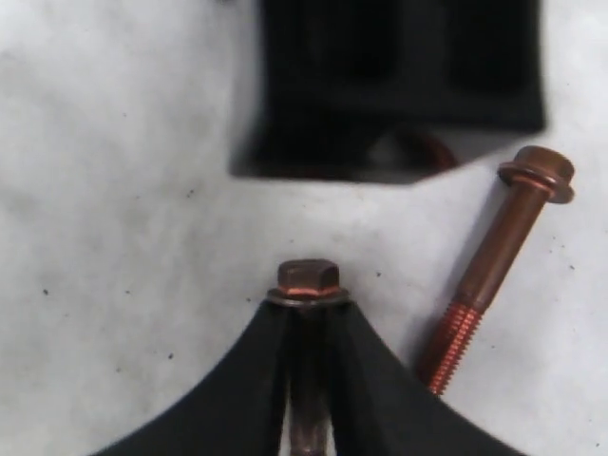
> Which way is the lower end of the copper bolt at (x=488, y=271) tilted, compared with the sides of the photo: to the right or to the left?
To the left
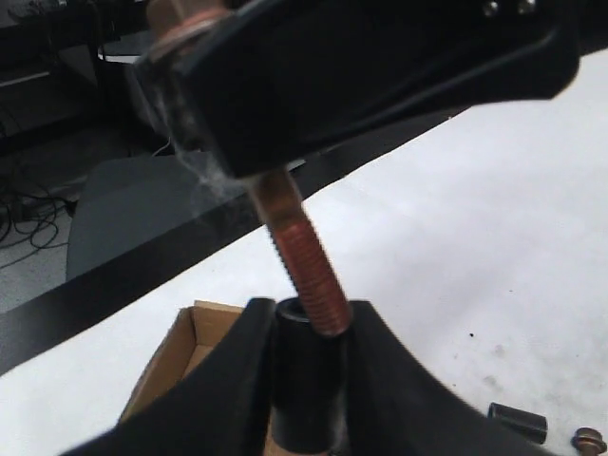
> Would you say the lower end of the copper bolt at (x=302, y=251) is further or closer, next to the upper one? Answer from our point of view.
Further
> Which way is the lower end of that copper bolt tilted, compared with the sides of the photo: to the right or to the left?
To the right
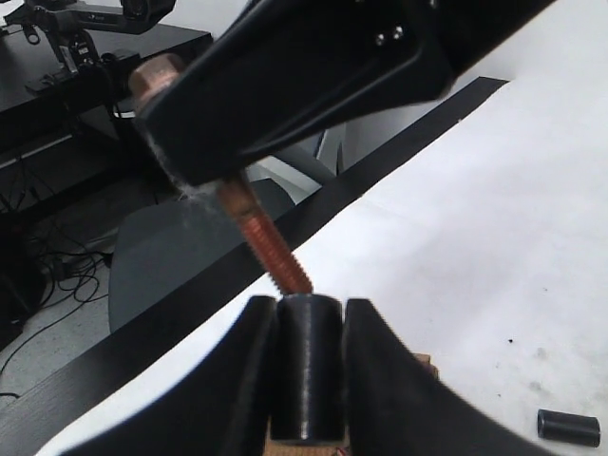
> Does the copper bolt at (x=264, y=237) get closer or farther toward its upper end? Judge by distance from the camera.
Closer
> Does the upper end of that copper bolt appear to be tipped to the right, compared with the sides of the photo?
No
